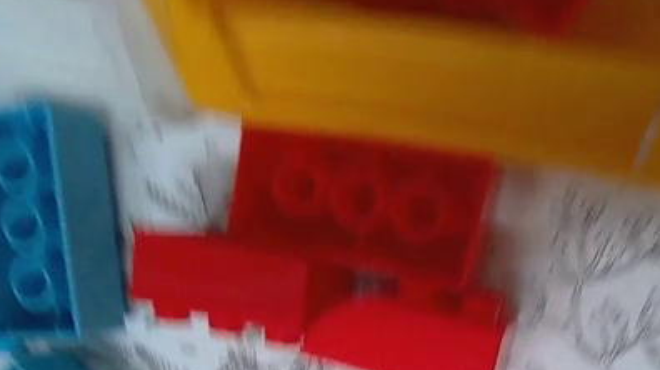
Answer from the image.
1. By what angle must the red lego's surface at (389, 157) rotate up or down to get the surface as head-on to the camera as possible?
Turn it down by 8°.
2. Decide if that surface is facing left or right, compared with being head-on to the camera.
Left.
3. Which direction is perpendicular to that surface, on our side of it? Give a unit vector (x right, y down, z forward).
(-0.38, -0.09, -0.92)
